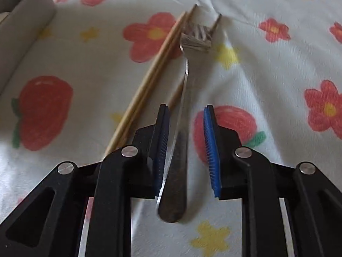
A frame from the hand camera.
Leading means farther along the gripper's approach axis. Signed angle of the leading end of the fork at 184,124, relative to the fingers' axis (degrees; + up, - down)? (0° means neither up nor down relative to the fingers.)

37

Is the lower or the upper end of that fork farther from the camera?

upper

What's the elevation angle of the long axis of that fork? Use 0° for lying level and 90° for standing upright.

1°

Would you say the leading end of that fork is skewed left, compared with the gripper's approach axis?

no

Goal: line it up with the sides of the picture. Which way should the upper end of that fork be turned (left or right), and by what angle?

turn it 9° left

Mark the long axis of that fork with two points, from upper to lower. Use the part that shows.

198,23 and 168,222

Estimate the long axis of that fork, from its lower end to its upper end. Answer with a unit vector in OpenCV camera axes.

x=0.17, y=-0.93, z=0.32

